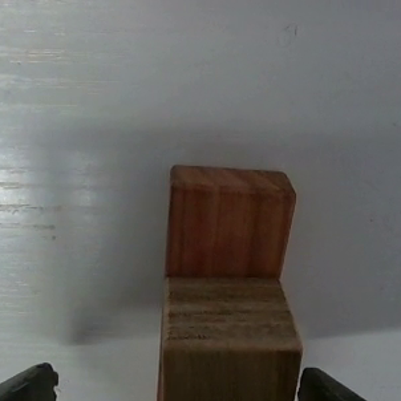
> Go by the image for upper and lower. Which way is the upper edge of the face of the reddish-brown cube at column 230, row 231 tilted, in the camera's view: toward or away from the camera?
toward
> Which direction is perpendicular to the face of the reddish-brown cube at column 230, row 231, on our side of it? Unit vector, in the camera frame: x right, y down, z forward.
[0.05, 0.35, -0.94]
